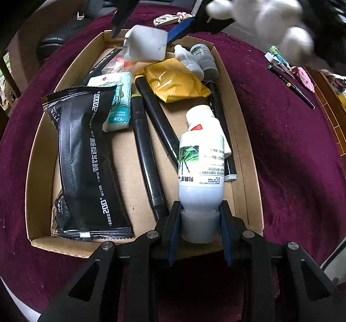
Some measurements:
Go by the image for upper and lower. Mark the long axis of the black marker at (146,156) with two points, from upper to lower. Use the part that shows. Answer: (135,93) and (163,219)
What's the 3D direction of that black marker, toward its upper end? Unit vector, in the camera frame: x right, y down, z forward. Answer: (-0.26, -0.93, 0.26)
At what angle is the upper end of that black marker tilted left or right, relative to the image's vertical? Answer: left by 12°
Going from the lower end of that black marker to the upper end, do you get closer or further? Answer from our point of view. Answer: further
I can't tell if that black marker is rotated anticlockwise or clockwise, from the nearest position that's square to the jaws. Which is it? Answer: anticlockwise
